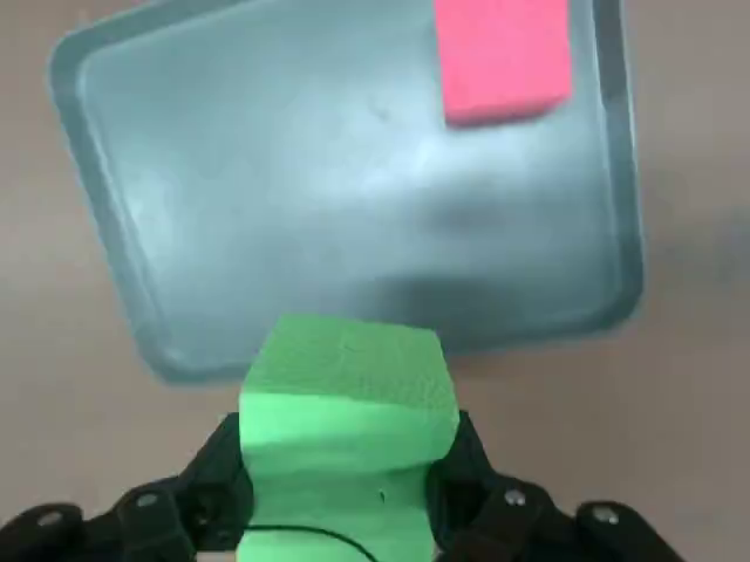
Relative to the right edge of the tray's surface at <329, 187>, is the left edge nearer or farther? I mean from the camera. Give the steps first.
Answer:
Normal (right, down, forward): x=-0.18, y=0.22, z=-0.96
Result: Farther
